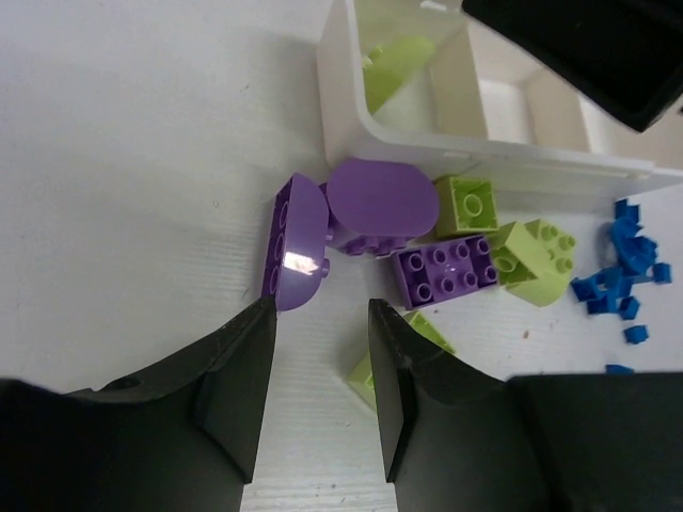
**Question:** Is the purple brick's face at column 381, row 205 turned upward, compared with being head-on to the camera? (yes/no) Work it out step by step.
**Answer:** Normal (right, down, forward): x=0.39, y=-0.18, z=-0.91
Result: Yes.

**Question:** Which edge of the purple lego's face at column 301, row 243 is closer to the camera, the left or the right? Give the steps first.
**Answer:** Normal (right, down, forward): x=0.38, y=-0.22, z=-0.90
Result: The left edge.

